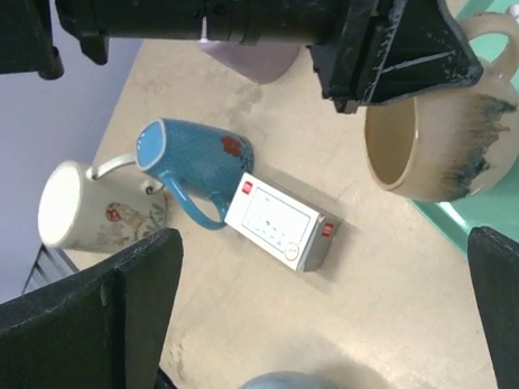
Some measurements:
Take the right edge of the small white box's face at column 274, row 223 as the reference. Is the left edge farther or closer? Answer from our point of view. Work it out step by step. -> Normal (right, down, forward): (-0.70, -0.20, -0.69)
Result: Farther.
